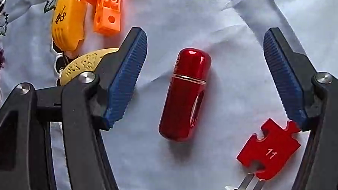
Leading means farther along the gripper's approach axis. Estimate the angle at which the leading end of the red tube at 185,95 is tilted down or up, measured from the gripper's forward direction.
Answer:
46° up
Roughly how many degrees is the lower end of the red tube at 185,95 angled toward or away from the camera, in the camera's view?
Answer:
3° away
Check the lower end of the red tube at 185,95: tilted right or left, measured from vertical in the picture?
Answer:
left
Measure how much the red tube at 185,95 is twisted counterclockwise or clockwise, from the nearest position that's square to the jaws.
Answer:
16° clockwise
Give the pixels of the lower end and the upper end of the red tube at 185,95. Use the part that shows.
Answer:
174,141 and 195,49
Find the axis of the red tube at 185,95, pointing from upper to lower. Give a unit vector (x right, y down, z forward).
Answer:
(-0.23, 0.97, 0.07)
